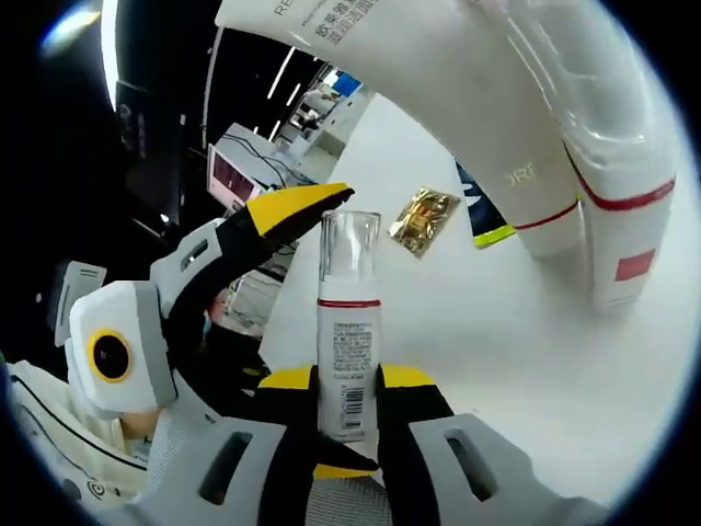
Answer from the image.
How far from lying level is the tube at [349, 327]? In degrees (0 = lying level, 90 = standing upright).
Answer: 24°
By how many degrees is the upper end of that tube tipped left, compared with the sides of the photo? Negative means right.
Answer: 0
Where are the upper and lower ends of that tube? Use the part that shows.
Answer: [348, 210] and [350, 442]
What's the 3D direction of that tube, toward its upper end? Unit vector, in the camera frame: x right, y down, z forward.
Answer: (-0.01, -1.00, 0.07)
